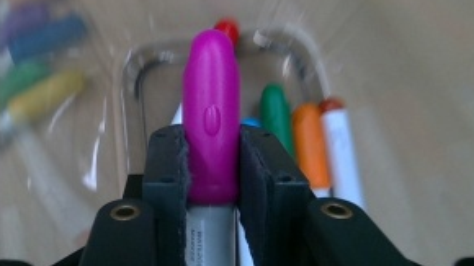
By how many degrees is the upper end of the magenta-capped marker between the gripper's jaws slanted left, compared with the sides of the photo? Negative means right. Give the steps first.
Ends: upper (212, 30); lower (212, 203)
Result: 0
